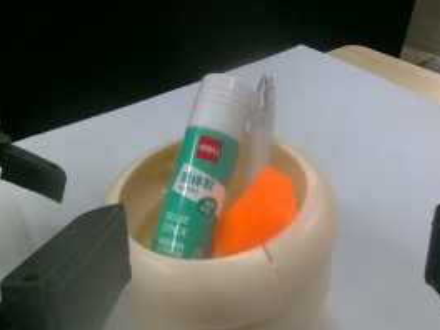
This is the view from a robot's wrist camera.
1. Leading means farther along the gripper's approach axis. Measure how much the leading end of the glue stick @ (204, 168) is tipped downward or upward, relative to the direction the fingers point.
up by 61°
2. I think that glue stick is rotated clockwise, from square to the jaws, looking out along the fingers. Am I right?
yes
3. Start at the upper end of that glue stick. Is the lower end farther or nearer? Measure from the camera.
nearer
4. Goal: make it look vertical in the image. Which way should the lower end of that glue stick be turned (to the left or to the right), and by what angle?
turn it right by 16°
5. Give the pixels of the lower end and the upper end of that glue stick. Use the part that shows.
(178, 258) and (231, 76)
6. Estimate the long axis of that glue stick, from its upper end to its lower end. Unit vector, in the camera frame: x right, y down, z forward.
[-0.26, 0.93, -0.25]
